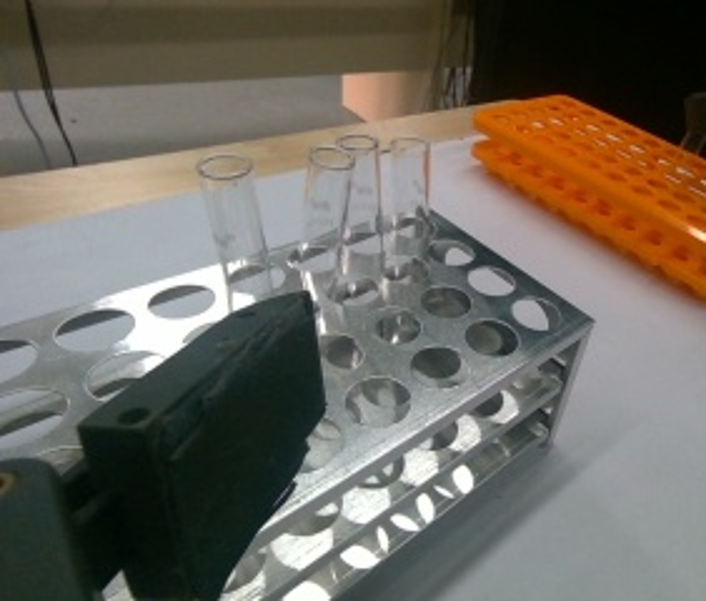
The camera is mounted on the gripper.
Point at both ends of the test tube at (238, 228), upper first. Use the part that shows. (223, 154) and (252, 298)
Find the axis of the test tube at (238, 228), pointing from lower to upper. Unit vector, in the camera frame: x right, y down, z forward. (-0.03, -0.73, -0.68)
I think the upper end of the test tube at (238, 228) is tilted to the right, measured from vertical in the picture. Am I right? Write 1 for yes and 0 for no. 0
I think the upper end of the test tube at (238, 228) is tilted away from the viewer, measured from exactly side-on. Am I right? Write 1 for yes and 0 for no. 0
